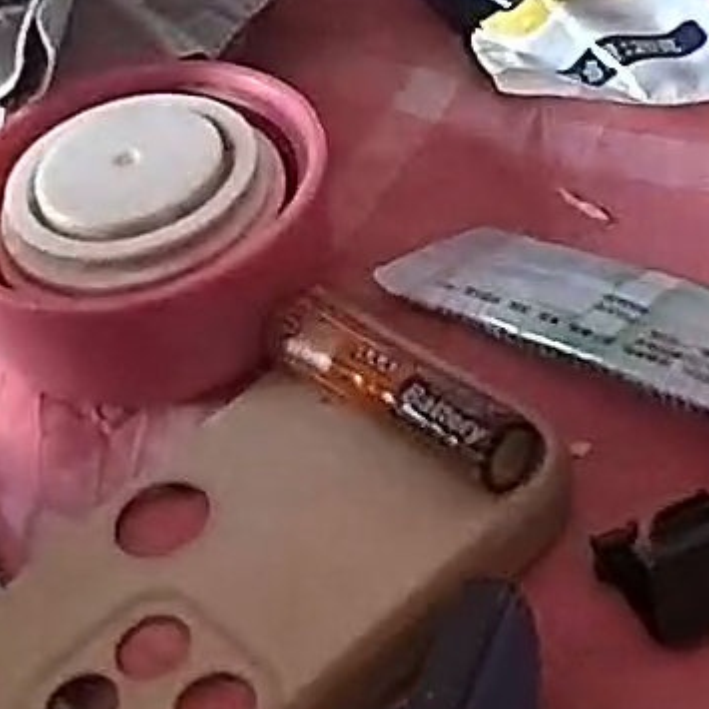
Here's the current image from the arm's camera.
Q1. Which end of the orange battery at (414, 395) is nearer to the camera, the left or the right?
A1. The right end

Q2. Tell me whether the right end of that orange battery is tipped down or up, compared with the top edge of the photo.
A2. Down

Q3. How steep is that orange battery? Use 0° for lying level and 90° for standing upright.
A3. 0°

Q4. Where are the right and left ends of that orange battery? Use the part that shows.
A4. (544, 468) and (286, 321)

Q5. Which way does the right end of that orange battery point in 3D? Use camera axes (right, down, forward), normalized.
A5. (0.67, 0.38, -0.64)

